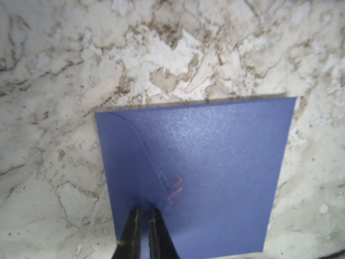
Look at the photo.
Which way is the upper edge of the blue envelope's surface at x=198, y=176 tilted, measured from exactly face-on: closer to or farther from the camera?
Closer.
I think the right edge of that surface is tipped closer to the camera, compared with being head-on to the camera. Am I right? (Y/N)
N
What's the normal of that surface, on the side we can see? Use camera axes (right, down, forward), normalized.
(0.25, 0.25, -0.94)
